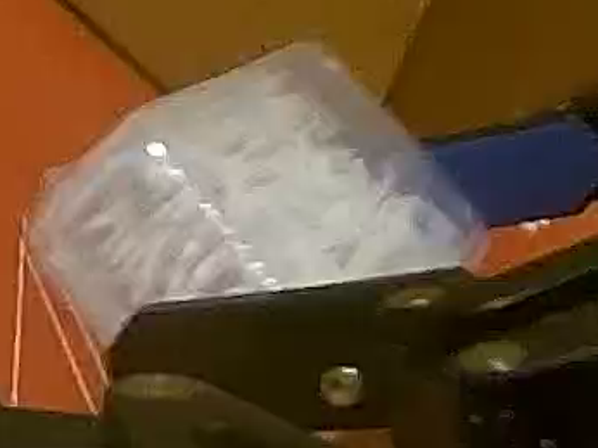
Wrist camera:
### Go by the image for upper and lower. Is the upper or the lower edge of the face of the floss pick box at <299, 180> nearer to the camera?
lower

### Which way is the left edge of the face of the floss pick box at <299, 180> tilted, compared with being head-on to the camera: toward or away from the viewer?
toward

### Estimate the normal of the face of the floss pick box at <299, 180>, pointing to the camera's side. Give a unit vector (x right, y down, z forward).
(0.62, -0.65, -0.44)

